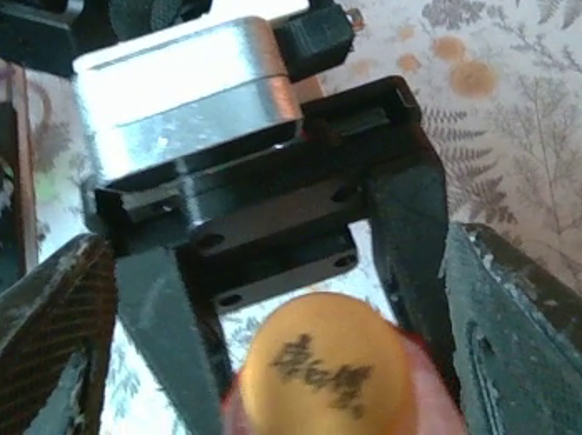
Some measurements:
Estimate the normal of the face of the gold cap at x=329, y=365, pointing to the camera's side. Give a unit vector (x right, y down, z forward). [-0.13, -0.42, -0.90]
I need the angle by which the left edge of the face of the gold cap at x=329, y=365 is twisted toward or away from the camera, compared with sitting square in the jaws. Away by 8 degrees.
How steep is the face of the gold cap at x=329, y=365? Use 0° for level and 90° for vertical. 4 degrees.
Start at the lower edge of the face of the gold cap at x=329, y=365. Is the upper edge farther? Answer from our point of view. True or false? True.
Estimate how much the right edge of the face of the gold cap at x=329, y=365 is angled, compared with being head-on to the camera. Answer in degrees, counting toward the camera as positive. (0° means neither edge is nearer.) 5
